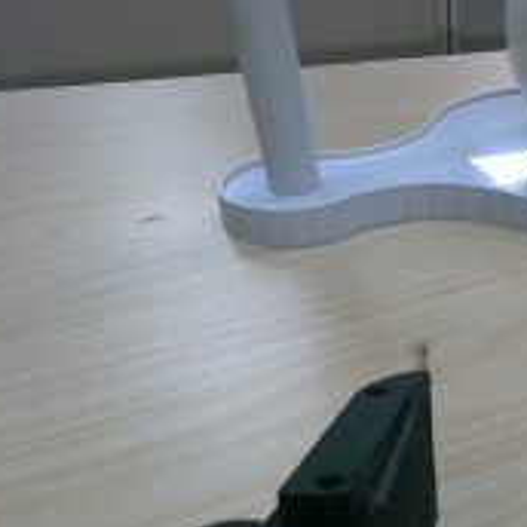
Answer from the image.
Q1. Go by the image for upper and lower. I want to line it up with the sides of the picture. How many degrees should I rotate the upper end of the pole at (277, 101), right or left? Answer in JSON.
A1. {"turn": "right", "degrees": 12}

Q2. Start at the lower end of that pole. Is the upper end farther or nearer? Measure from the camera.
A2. nearer

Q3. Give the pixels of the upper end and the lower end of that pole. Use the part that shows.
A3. (256, 0) and (296, 193)

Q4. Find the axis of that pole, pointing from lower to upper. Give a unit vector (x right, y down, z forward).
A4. [-0.19, -0.88, -0.44]

